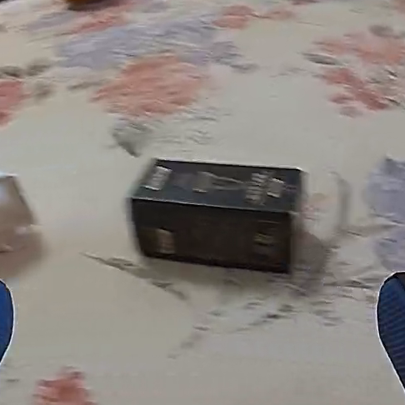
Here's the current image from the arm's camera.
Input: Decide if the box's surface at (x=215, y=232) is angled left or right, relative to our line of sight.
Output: Left
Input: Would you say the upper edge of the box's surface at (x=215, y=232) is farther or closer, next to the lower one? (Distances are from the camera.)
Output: Closer
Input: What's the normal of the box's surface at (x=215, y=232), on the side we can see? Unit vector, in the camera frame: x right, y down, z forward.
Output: (-0.28, 0.52, -0.81)
